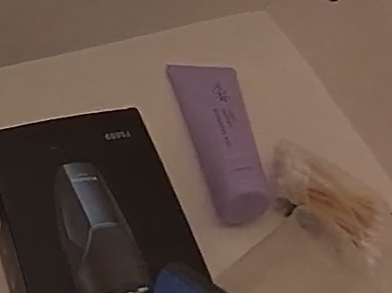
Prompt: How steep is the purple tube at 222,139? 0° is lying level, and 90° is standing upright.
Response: 9 degrees

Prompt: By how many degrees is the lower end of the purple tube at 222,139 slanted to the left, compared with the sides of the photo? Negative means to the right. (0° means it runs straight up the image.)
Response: -17

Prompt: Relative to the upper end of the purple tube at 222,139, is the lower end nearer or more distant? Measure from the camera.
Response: nearer

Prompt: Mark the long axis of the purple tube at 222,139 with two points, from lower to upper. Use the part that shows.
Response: 246,223 and 195,55

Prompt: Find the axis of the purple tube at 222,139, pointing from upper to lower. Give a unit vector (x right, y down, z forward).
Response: (0.19, 0.71, -0.67)

